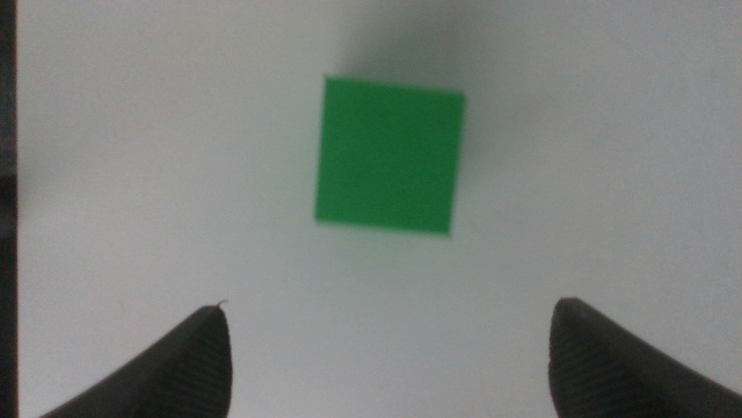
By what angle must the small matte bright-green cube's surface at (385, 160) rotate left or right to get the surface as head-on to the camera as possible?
turn it 4° left

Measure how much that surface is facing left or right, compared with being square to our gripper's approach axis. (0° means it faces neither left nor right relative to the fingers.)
3° right

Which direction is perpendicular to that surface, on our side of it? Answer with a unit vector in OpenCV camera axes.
[0.04, 0.13, -0.99]

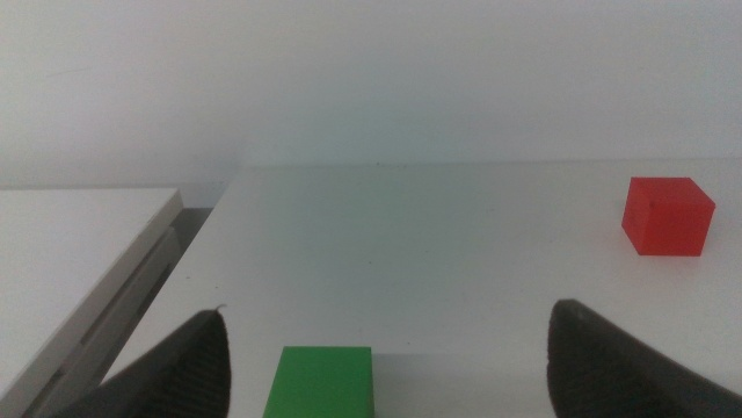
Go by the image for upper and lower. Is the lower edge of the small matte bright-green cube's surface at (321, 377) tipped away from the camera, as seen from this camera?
nope

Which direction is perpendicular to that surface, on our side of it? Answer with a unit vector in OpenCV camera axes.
[-0.04, -0.87, -0.49]

